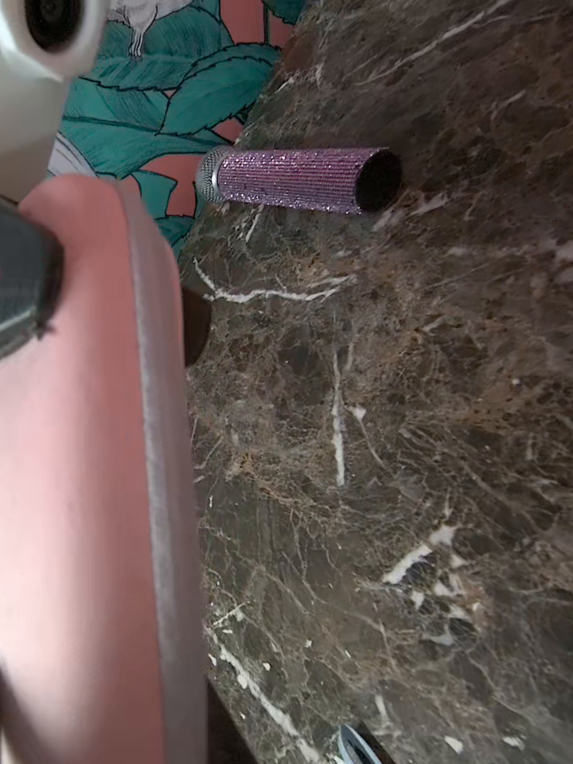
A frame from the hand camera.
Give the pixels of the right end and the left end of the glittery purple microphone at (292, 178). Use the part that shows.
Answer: (403, 184) and (197, 173)
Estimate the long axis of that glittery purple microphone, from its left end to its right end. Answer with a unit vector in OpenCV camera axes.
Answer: x=0.58, y=0.40, z=-0.71
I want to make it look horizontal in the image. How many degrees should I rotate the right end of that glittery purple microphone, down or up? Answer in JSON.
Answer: {"turn": "up", "degrees": 3}
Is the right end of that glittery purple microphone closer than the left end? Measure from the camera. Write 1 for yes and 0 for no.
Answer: 1
